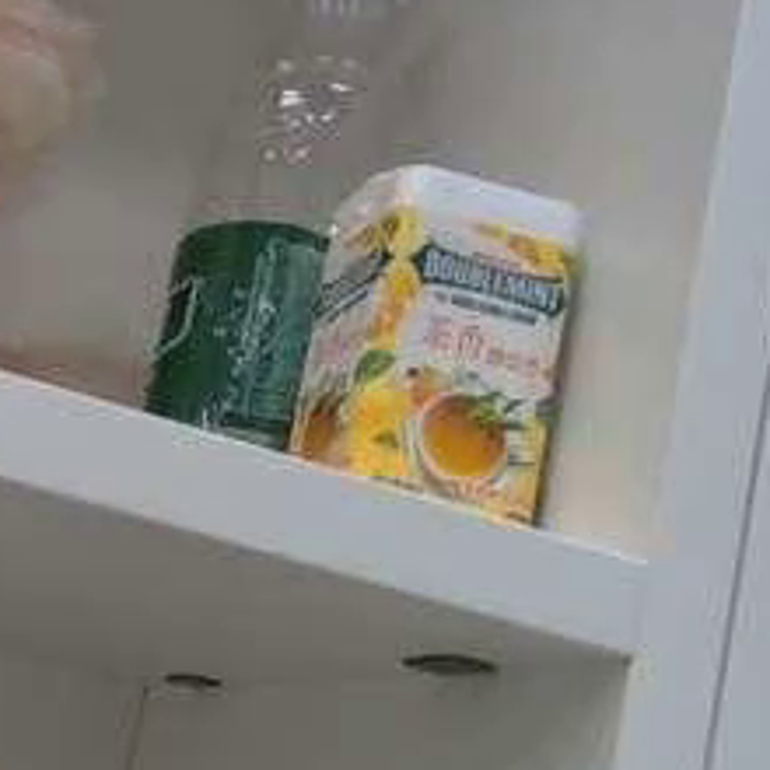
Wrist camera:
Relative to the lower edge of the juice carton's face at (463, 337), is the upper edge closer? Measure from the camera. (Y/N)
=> N
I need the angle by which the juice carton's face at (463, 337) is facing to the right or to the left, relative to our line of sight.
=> 29 degrees right
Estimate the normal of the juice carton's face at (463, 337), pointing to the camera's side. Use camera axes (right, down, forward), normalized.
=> [0.42, -0.25, -0.87]
